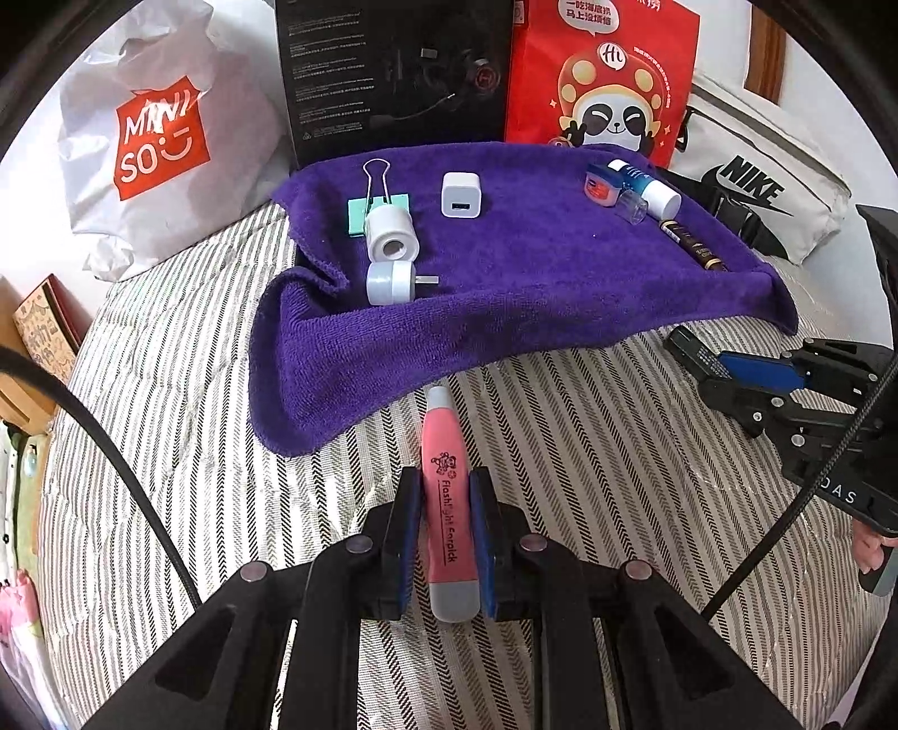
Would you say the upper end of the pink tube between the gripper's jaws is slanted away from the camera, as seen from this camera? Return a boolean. true
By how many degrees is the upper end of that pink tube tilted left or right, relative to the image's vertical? 4° left
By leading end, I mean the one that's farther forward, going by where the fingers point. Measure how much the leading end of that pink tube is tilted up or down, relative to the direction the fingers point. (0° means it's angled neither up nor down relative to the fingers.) 43° up
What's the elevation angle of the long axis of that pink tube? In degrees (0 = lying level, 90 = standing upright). 2°
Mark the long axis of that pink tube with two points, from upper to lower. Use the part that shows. (438, 386) and (456, 622)
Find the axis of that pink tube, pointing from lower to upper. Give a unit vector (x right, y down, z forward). (-0.08, -0.81, 0.58)
